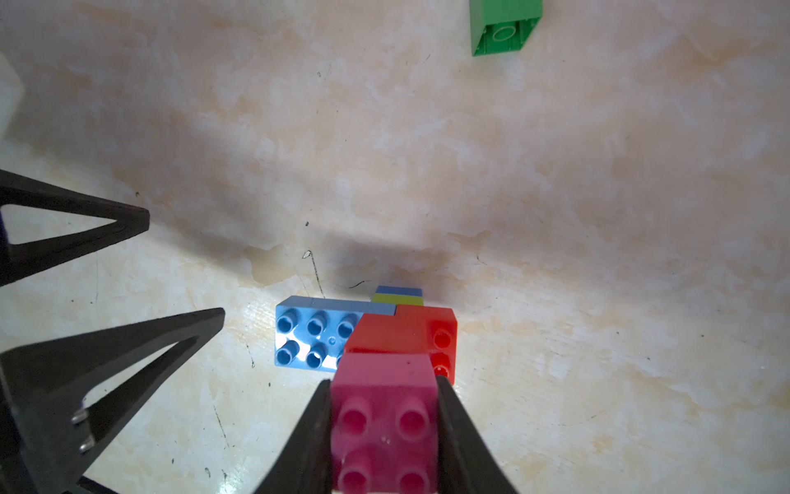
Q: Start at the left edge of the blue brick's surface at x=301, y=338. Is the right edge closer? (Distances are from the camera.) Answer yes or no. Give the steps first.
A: Normal (right, down, forward): (-0.10, 0.10, -0.99)
Result: Yes.
